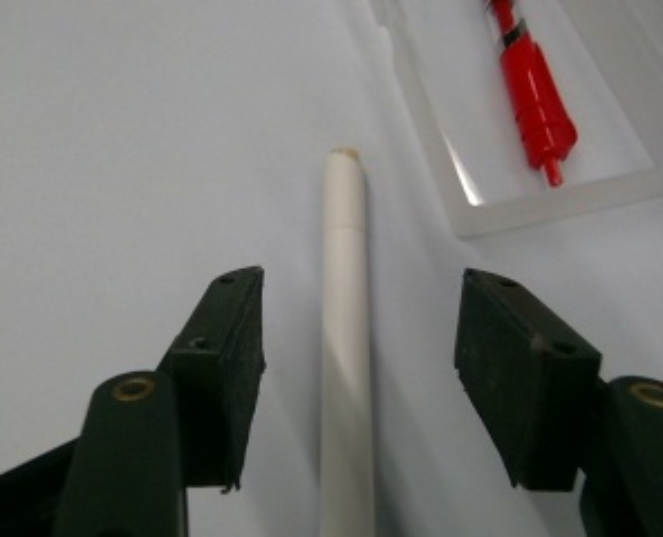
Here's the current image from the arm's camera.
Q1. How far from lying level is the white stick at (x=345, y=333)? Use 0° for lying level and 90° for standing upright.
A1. 1 degree

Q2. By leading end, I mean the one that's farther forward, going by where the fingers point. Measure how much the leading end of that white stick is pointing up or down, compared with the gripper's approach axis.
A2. 50 degrees up

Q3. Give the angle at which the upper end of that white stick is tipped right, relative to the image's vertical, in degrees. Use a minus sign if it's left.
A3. 0

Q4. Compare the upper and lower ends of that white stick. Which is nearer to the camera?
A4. the lower end

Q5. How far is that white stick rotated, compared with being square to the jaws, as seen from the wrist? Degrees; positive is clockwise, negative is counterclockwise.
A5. 2

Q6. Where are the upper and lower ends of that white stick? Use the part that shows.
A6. (x=346, y=148) and (x=344, y=536)

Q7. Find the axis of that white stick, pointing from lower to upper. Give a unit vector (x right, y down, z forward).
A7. [0.01, -0.92, 0.39]

